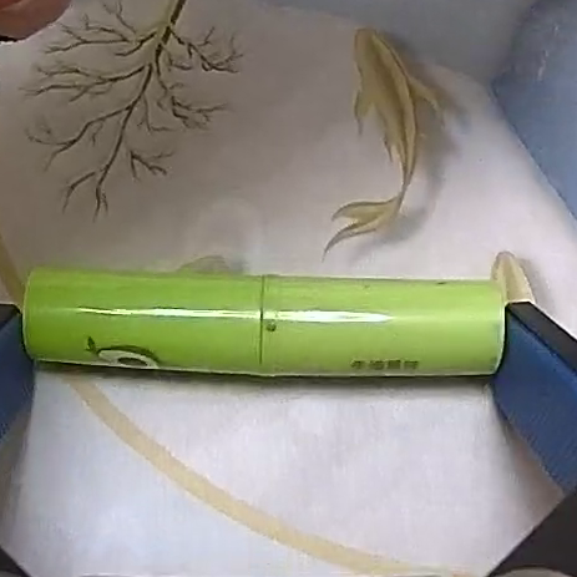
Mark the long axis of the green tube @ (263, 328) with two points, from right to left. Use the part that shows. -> (503, 332) and (22, 313)
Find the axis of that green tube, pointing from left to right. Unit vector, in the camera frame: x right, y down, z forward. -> (1.00, 0.03, -0.06)
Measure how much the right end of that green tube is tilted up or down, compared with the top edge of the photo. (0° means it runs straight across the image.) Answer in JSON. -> {"direction": "down", "degrees": 2}
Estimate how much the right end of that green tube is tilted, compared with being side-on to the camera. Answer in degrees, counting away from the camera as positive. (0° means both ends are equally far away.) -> -5
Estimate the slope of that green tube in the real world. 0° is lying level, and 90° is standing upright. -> 3 deg.
